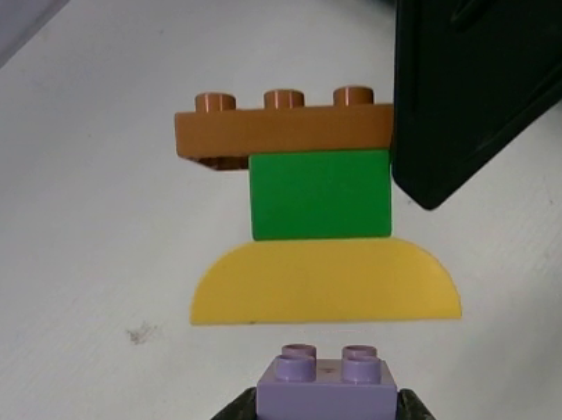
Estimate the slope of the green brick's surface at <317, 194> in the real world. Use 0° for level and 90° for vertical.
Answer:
22°.
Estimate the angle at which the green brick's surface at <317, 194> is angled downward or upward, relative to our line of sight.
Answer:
Upward by 8°.
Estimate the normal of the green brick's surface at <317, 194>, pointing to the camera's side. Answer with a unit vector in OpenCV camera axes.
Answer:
x=-0.17, y=-0.12, z=-0.98
